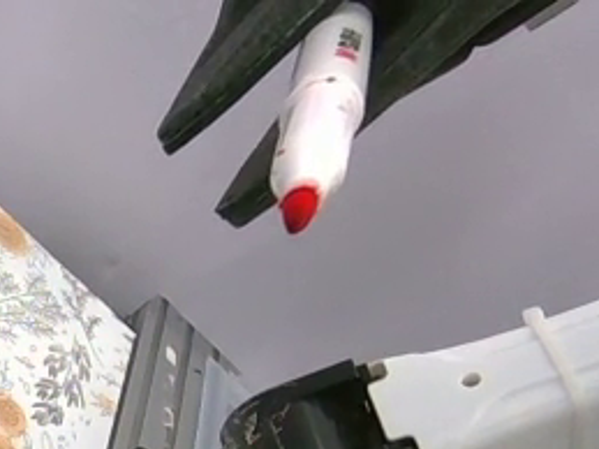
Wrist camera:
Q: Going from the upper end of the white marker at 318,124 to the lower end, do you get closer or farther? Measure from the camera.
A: closer
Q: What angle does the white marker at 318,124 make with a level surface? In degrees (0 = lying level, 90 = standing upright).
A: 6 deg
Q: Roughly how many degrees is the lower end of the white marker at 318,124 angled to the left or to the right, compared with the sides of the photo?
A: to the left by 12 deg
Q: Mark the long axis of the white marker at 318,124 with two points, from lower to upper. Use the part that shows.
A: 295,232 and 345,3
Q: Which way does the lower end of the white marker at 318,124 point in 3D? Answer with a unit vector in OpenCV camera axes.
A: x=-0.06, y=0.43, z=-0.90
